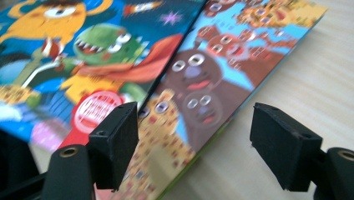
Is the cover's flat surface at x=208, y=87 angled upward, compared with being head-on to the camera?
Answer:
Yes
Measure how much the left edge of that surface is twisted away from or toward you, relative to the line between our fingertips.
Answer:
Away by 5°
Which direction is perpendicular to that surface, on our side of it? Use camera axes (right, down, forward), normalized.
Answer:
x=-0.08, y=-0.54, z=-0.83
